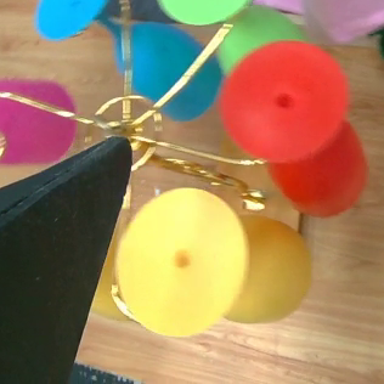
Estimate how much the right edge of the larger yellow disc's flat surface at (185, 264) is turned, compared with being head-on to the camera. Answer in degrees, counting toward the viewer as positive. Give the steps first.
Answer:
Normal (right, down, forward): x=-0.43, y=-0.19, z=-0.89
Result: 26
